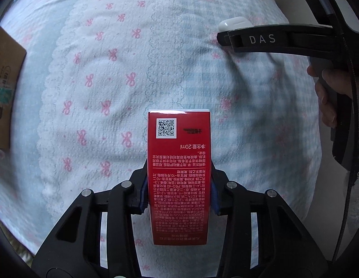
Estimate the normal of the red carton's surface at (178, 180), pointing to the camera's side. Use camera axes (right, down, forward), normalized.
(0.02, -0.05, -1.00)
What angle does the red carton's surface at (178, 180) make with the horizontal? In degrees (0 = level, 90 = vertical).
9°
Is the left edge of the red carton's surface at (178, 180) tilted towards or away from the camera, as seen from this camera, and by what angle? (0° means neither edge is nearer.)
Towards by 1°
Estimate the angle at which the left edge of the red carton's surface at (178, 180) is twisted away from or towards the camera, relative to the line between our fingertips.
Towards by 1°
